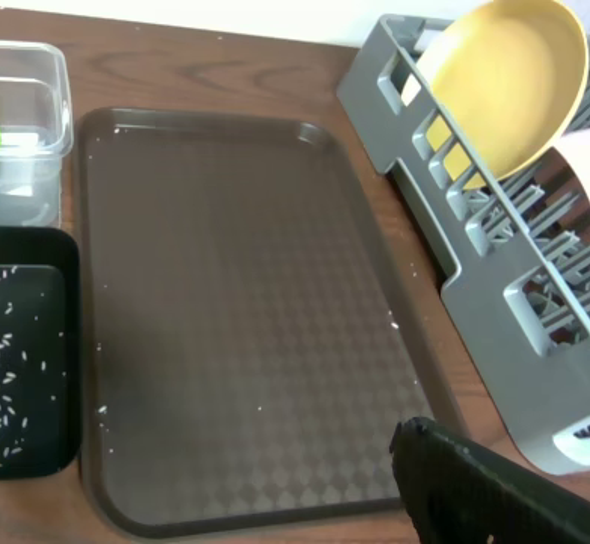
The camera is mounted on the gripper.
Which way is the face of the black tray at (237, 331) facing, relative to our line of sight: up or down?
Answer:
Up.
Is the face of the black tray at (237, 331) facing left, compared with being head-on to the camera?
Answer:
No.
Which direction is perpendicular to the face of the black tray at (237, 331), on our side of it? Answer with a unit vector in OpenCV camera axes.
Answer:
[0.39, -0.54, -0.74]
